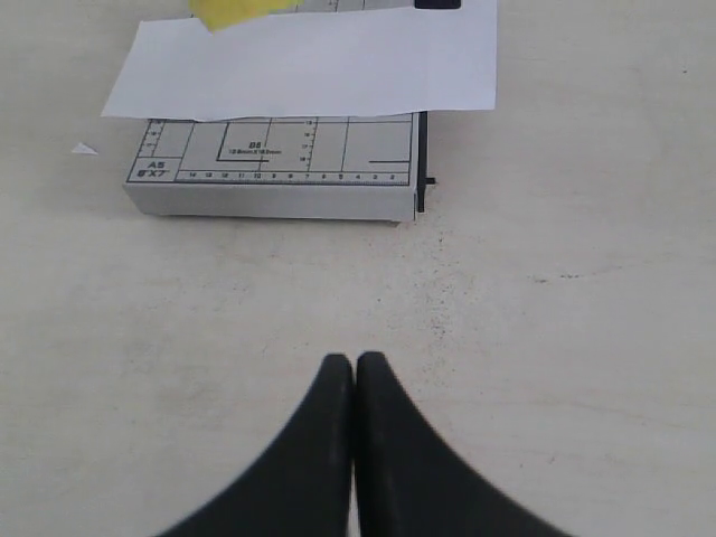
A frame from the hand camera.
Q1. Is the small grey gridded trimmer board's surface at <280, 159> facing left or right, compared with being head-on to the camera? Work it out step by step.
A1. Normal (right, down, forward): [-0.10, -0.48, -0.87]
Result: left

